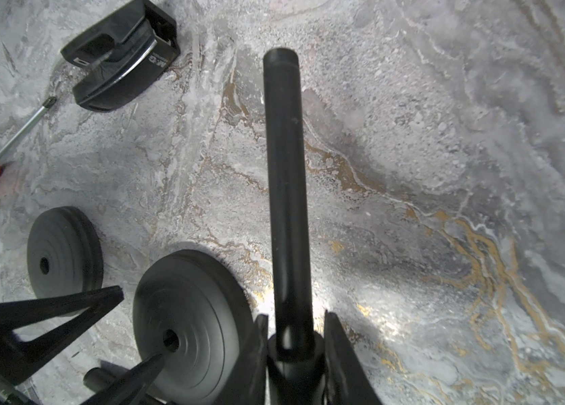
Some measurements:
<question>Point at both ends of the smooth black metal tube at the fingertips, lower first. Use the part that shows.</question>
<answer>(294, 359) and (280, 48)</answer>
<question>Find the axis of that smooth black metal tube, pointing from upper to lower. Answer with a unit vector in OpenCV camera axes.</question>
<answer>(0.05, 1.00, 0.02)</answer>
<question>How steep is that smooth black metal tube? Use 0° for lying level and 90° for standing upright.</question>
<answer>1°</answer>
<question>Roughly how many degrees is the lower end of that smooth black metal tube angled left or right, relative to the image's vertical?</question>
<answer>Right by 3°</answer>
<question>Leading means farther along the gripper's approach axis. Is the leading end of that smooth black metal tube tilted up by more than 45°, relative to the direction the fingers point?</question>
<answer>Yes</answer>
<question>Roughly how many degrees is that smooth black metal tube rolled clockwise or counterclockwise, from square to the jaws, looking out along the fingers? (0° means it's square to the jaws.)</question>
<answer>Counterclockwise by 4°</answer>
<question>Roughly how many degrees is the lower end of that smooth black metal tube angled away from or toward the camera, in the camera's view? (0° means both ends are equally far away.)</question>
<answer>Away by 1°</answer>
